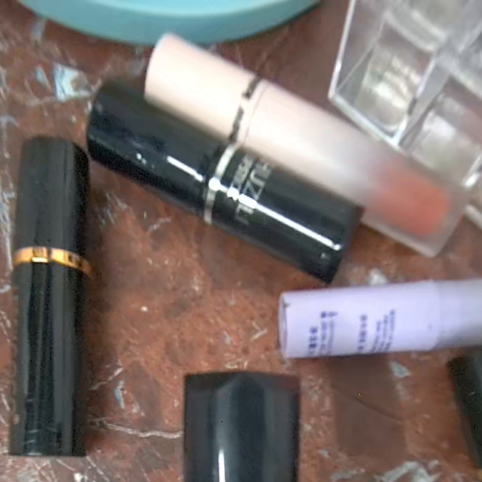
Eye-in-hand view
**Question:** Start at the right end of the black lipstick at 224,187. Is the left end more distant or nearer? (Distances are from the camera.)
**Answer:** More distant

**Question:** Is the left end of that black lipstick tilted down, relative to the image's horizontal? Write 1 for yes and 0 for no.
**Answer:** 0

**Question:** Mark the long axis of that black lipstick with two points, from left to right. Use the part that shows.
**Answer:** 88,115 and 346,251

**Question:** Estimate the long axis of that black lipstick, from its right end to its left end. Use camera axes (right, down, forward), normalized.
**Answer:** [-0.89, -0.41, 0.20]

